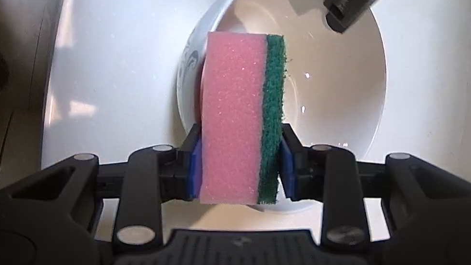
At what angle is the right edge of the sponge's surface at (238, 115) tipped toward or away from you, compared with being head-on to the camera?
toward me by 2°
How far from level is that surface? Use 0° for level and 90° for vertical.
35°
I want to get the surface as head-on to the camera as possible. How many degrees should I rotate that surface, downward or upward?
turn it upward by 1°
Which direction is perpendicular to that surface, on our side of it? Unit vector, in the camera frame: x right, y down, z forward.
[-0.04, 0.07, -1.00]
